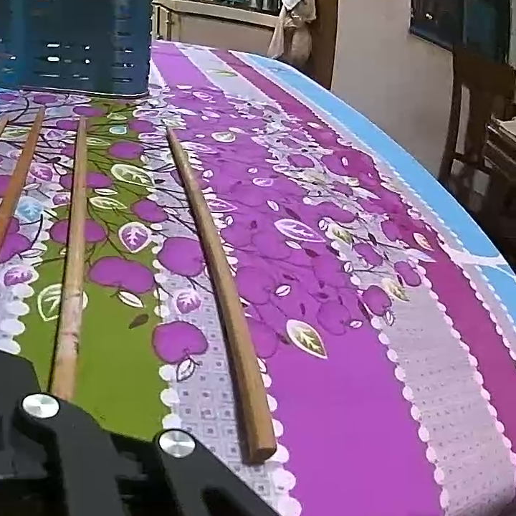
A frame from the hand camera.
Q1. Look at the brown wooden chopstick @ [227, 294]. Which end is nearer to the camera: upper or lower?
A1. The lower end.

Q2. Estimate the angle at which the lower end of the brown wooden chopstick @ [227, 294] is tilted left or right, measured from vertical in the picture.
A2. 16 deg right.

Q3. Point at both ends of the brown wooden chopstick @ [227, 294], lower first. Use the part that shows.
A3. [261, 463] and [167, 130]

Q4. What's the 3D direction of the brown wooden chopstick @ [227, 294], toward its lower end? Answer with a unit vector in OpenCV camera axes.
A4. (0.28, 0.58, -0.77)

